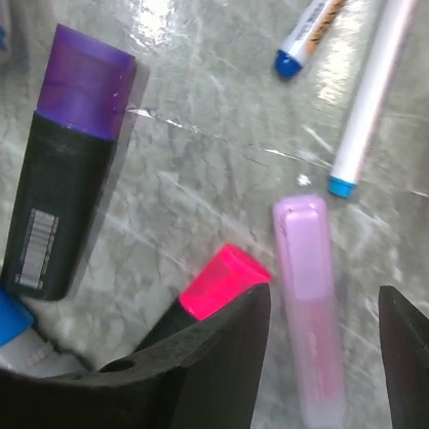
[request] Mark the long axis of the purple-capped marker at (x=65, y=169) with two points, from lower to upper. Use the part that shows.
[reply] (x=32, y=298) and (x=98, y=40)
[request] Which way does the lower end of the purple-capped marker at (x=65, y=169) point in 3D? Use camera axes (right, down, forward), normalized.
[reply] [-0.32, 0.91, 0.27]
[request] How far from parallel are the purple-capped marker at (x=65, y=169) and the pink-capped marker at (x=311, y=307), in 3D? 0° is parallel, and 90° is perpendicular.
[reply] 29 degrees
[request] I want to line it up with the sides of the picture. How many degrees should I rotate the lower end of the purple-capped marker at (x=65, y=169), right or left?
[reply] Turn it 14 degrees right
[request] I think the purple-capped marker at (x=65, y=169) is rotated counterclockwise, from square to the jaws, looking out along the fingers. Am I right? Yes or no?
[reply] No
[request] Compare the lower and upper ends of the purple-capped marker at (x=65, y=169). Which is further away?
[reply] The lower end
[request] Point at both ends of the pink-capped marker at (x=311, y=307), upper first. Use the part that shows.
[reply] (x=297, y=196) and (x=326, y=427)
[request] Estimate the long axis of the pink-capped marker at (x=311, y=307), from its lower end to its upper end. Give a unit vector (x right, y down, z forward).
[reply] [-0.18, -0.95, -0.26]
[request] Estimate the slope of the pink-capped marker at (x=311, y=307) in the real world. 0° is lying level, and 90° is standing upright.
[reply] 4 degrees
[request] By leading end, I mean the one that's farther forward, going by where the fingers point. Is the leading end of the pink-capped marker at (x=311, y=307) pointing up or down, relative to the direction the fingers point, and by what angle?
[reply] 61 degrees up
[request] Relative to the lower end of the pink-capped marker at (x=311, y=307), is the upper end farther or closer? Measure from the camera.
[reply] Closer
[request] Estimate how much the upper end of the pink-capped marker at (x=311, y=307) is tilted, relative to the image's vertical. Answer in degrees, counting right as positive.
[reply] -7
